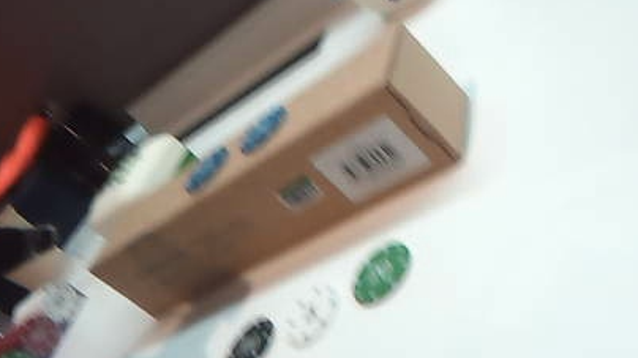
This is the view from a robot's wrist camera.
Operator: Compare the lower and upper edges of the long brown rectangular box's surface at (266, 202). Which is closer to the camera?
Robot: The upper edge
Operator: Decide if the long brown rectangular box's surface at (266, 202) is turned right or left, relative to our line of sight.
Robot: Left
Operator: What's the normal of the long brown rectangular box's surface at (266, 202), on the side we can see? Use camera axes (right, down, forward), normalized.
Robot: [-0.24, 0.65, -0.72]
